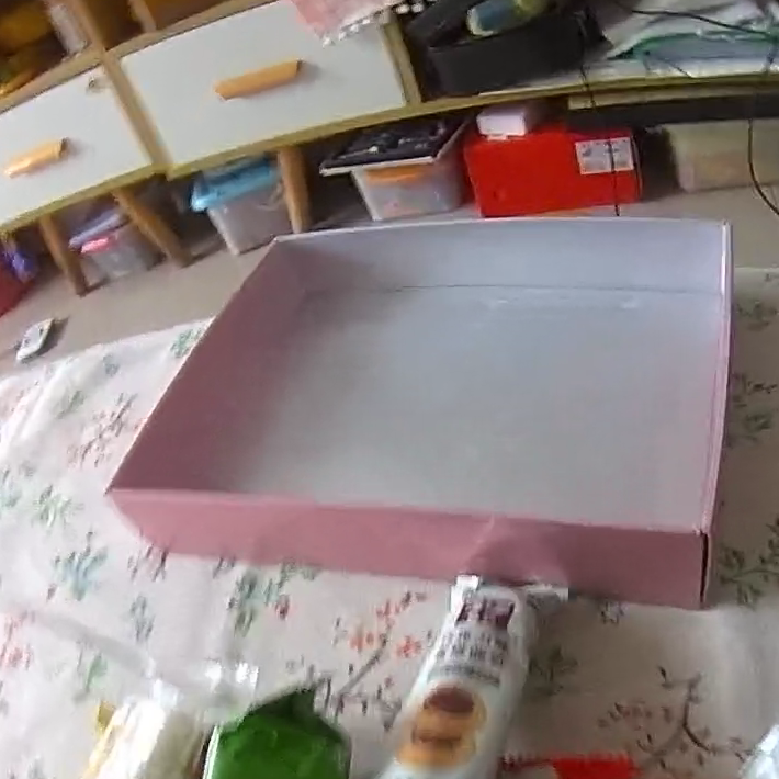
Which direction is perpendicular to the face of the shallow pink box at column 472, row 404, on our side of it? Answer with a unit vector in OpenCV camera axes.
x=-0.27, y=-0.72, z=-0.64

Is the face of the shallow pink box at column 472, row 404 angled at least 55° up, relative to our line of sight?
no

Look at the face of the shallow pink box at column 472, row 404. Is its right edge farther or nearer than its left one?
nearer

